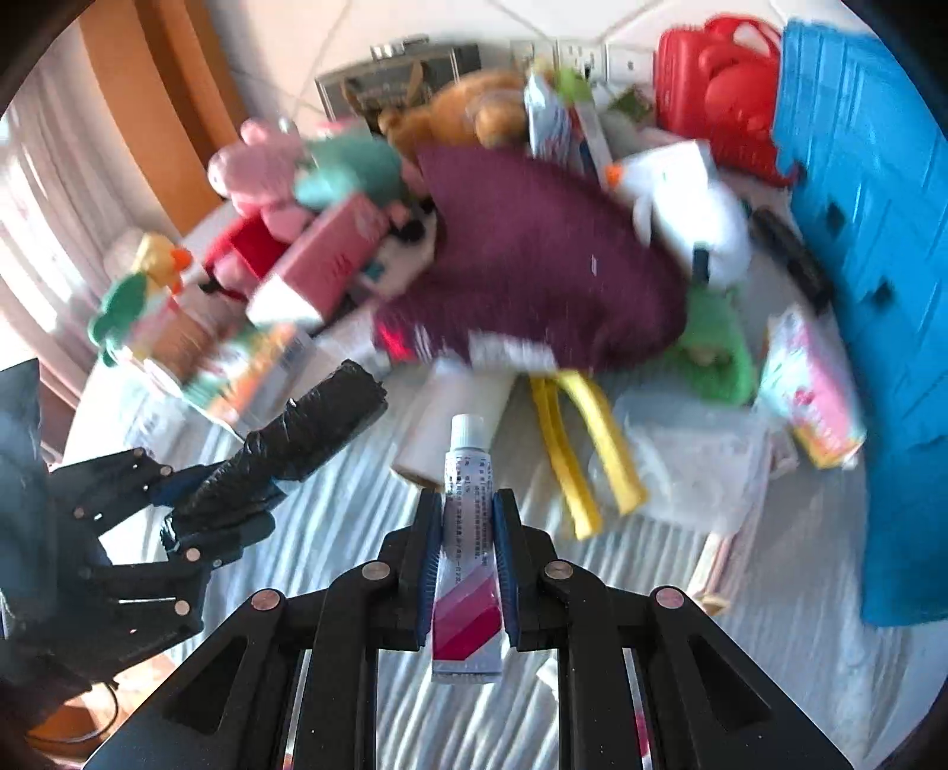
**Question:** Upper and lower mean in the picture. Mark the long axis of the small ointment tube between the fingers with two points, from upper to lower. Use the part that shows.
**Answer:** [468, 414] and [467, 682]

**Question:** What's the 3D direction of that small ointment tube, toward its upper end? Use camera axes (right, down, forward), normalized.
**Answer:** (-0.01, -0.74, 0.67)

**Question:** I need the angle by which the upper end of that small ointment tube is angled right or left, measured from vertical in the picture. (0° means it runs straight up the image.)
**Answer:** 0°.

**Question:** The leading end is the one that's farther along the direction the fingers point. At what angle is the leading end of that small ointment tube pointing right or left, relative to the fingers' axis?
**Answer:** 0°.

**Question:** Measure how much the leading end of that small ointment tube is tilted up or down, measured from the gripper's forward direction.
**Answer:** 36° up.

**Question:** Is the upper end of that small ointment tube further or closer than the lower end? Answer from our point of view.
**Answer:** Further.

